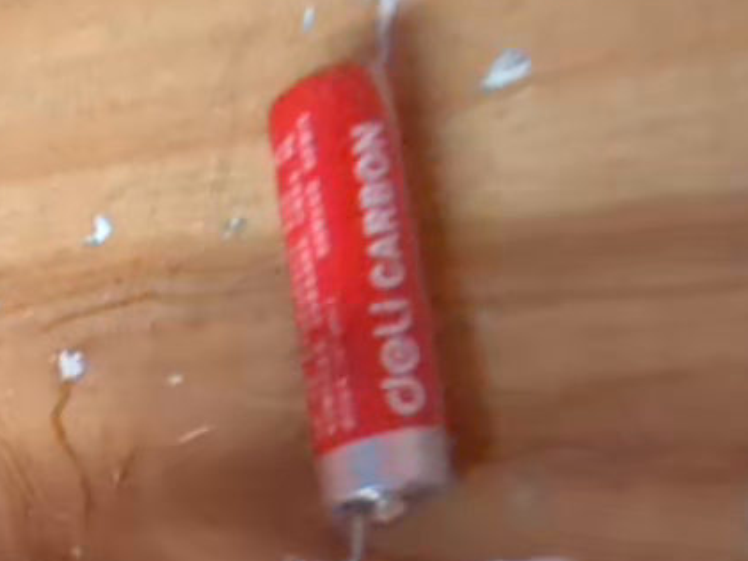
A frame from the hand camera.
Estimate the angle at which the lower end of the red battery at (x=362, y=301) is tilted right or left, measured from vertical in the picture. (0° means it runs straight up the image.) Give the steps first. Ends: lower (x=391, y=516); upper (x=331, y=70)
Result: right by 8°
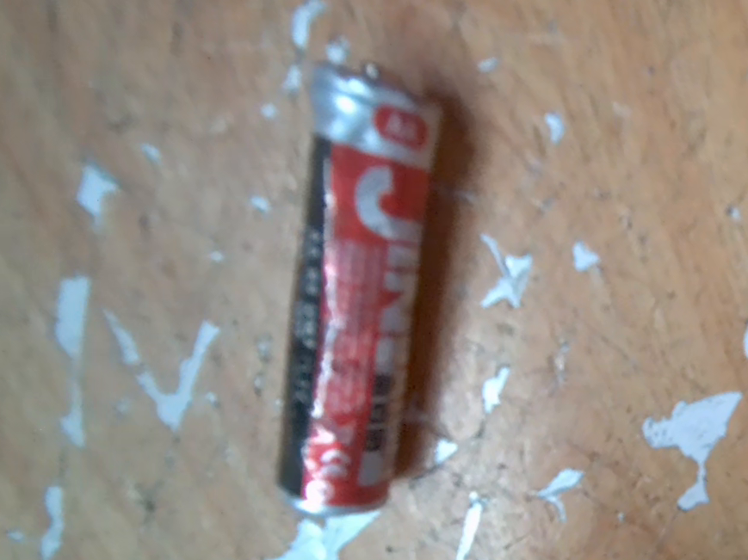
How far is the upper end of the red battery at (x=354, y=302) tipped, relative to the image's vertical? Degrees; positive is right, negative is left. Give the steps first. Ends: upper (x=374, y=66); lower (x=336, y=515)
Result: 5
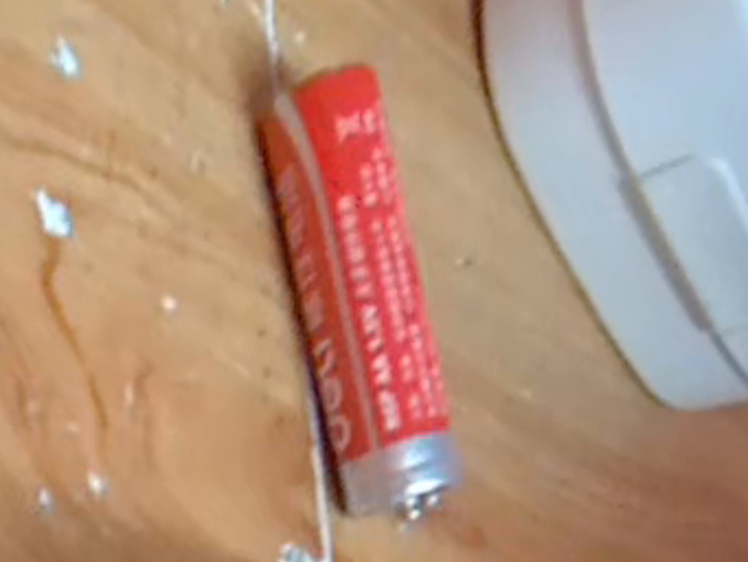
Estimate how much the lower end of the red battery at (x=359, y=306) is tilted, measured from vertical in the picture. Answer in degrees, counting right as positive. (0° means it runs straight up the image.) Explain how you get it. Ends: lower (x=403, y=523); upper (x=312, y=75)
Result: 11
